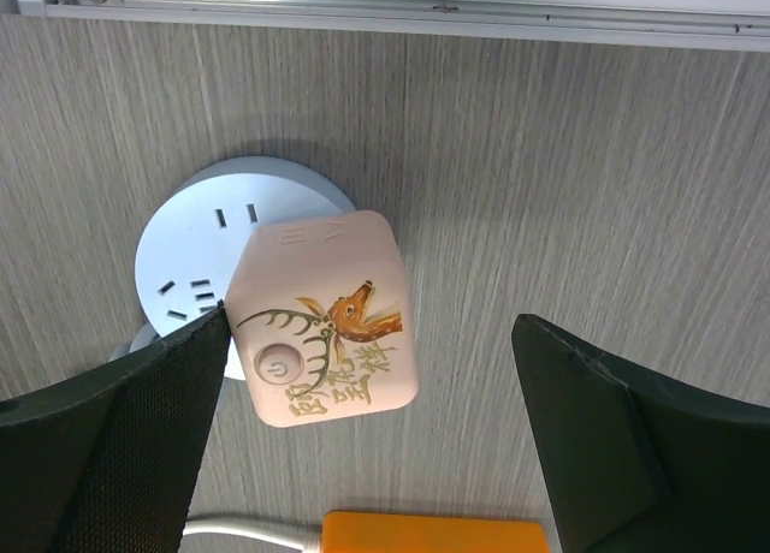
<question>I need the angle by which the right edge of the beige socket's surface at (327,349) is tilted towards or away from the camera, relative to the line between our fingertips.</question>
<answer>6° away from the camera</answer>
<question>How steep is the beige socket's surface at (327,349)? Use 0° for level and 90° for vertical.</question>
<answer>4°</answer>
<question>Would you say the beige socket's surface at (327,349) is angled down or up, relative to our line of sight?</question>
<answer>down</answer>
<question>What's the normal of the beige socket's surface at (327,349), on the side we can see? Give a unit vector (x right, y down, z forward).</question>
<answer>[0.11, 0.42, -0.90]</answer>
